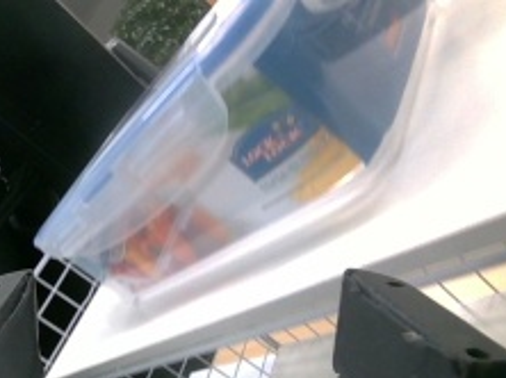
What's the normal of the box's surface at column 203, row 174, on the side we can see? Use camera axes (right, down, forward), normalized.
[-0.20, 0.70, -0.68]
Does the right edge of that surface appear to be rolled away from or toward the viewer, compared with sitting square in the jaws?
Toward.
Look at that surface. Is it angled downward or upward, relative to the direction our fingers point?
Down.
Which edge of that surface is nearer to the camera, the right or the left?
Right.
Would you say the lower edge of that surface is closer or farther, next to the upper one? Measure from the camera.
Farther.
